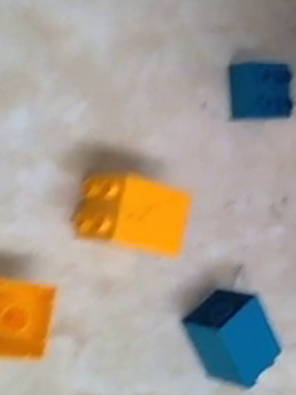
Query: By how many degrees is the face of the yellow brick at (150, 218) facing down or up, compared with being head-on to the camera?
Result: 4° down
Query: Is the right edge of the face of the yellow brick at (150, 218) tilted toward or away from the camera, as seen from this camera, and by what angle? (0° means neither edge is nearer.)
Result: 34° away
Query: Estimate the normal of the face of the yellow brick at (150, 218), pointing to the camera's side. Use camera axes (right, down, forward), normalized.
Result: x=0.56, y=0.03, z=-0.83
